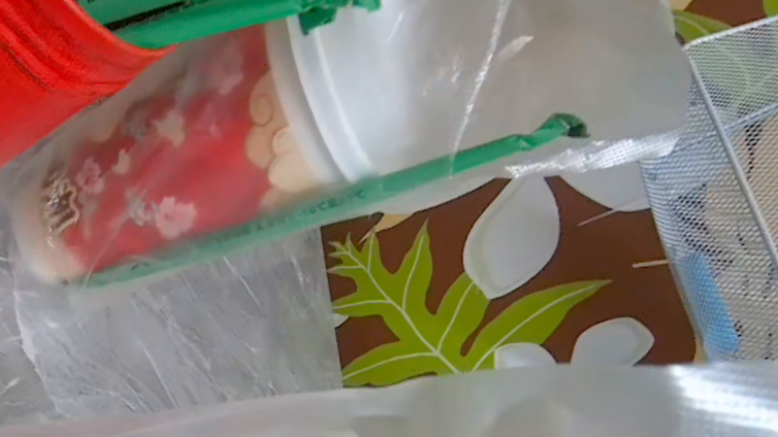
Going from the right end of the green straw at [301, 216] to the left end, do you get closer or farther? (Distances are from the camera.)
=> Farther
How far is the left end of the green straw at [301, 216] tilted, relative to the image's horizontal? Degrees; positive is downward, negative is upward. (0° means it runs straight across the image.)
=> 19
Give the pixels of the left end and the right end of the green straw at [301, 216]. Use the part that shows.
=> [84, 289] and [586, 121]
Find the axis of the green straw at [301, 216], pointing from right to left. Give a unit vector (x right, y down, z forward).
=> x=-0.94, y=0.23, z=0.26
